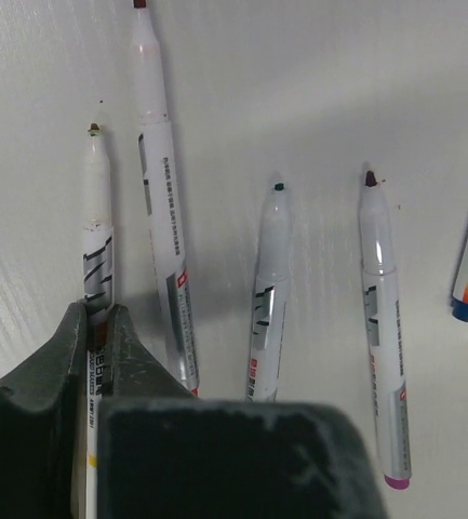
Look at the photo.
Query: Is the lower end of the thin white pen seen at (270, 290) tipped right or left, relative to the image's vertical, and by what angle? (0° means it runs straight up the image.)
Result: 5° left.
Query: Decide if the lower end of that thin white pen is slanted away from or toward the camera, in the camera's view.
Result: Away.
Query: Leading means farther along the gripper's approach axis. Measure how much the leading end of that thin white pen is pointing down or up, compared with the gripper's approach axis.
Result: 59° up.
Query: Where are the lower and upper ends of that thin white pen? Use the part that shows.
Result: (260, 402) and (279, 178)
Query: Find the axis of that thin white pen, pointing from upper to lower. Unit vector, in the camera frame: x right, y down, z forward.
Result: x=-0.05, y=0.95, z=0.32
